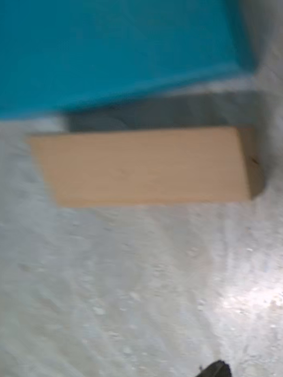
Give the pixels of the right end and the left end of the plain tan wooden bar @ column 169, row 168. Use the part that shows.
column 261, row 166 and column 37, row 172
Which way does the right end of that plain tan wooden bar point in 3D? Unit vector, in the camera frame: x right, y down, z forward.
[0.76, -0.07, -0.65]
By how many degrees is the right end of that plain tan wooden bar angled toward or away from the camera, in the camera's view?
Toward by 39 deg
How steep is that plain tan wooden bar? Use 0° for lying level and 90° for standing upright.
2 deg
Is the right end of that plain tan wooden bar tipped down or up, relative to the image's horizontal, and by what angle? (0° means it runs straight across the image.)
Up by 1 deg
